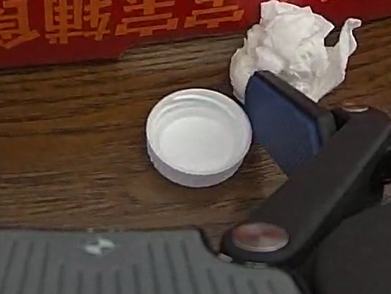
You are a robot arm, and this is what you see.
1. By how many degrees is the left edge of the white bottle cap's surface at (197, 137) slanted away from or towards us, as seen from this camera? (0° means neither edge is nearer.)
11° towards
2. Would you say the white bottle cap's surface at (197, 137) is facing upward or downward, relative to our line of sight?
up
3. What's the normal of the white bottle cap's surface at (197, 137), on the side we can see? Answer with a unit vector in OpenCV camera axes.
[0.16, -0.46, -0.87]
